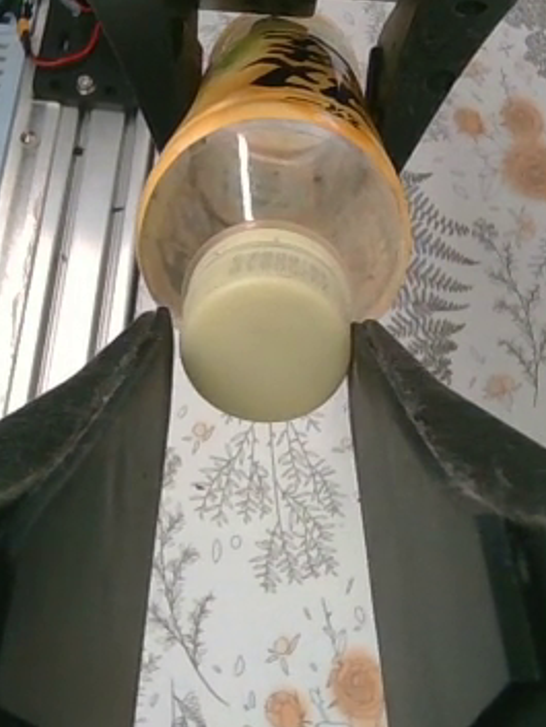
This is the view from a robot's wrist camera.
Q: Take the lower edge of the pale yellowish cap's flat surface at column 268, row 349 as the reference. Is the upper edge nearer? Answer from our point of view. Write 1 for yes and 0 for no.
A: 1
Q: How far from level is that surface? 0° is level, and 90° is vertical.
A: 48 degrees
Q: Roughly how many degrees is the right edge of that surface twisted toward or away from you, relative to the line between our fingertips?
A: 0 degrees
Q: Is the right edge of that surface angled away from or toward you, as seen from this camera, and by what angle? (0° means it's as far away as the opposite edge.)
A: 0 degrees
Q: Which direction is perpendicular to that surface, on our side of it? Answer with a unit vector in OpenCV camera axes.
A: [0.01, 0.53, -0.85]
